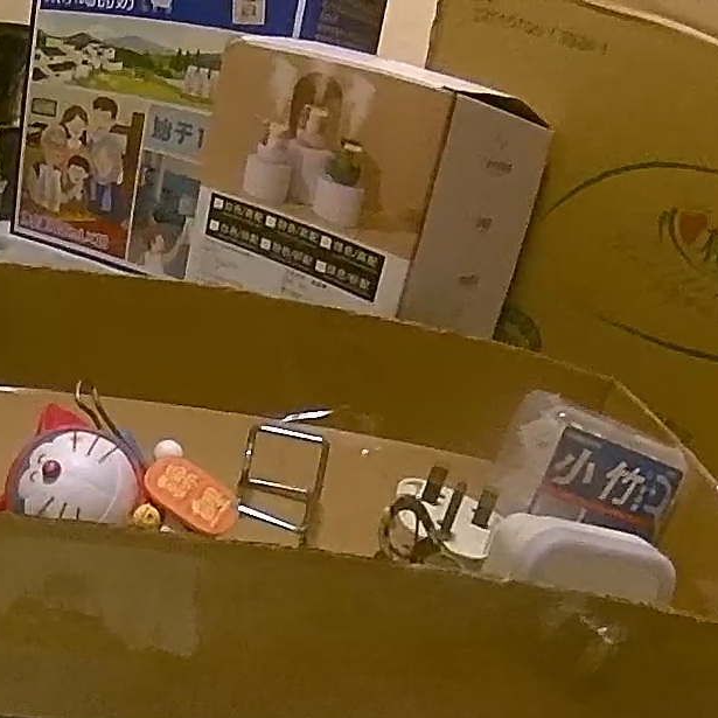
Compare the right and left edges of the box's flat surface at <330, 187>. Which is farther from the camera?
Left.
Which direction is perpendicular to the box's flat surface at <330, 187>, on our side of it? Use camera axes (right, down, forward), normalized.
x=-0.52, y=0.13, z=-0.84
